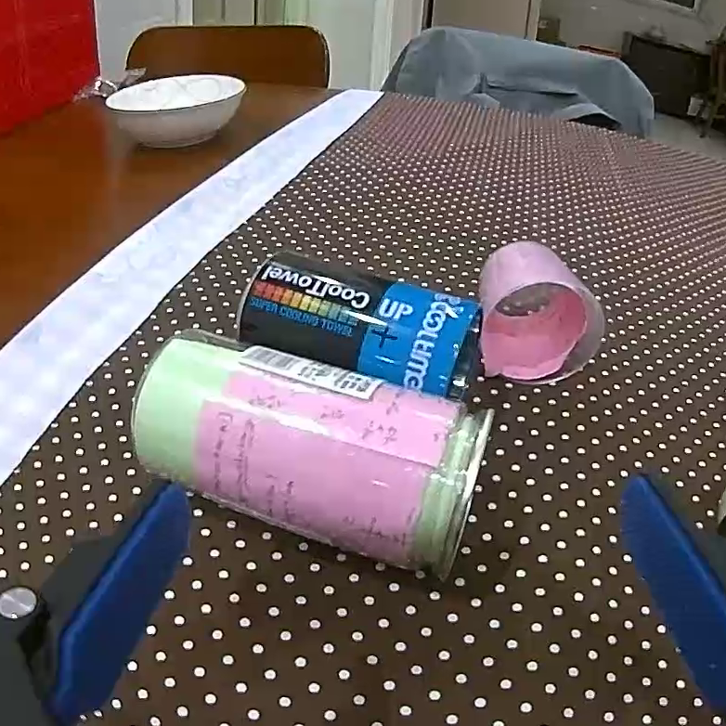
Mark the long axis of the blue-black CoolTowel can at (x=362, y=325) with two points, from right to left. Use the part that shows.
(x=480, y=360) and (x=245, y=289)

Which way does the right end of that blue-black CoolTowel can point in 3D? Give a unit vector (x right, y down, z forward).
(0.91, 0.30, -0.30)

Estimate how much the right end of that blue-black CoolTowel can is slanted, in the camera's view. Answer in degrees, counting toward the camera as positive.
20

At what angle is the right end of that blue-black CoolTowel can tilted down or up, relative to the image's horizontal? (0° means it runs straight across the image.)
Down by 17 degrees

